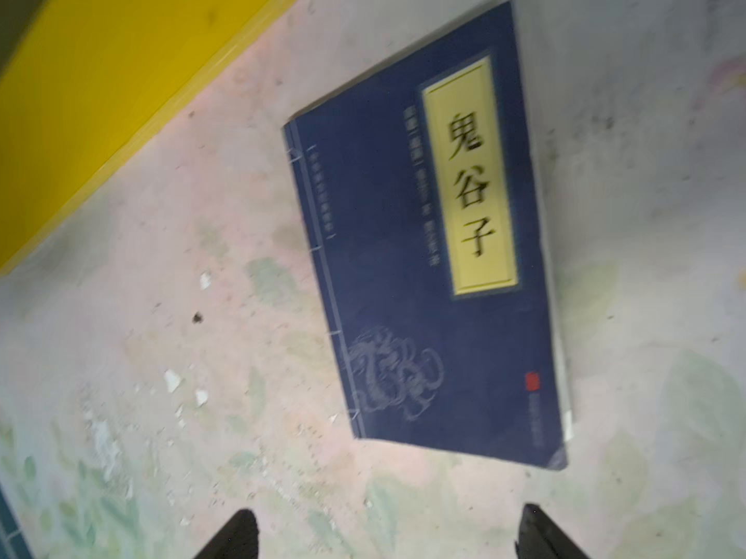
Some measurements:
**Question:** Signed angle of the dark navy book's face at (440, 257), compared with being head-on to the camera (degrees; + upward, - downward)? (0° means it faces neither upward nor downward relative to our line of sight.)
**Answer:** -4

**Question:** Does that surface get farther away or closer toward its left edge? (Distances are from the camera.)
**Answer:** Farther away

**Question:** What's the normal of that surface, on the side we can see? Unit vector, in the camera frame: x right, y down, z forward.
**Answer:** (-0.48, 0.12, -0.87)

